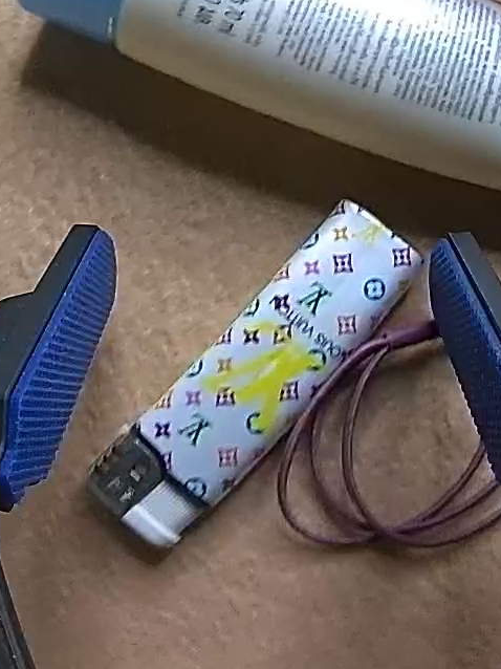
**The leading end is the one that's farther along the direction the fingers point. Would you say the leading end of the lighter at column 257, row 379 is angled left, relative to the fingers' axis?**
no

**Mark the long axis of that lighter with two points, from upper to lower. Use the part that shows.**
column 387, row 225 and column 118, row 523

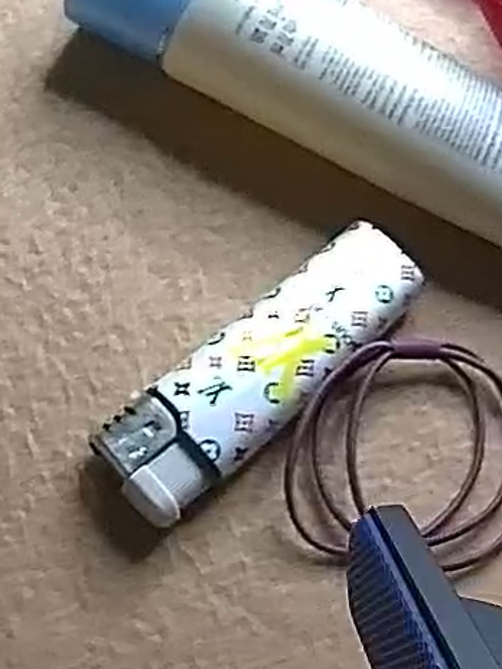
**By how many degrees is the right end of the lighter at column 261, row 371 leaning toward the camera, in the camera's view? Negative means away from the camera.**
-25

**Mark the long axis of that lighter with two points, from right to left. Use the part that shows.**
column 396, row 243 and column 123, row 495

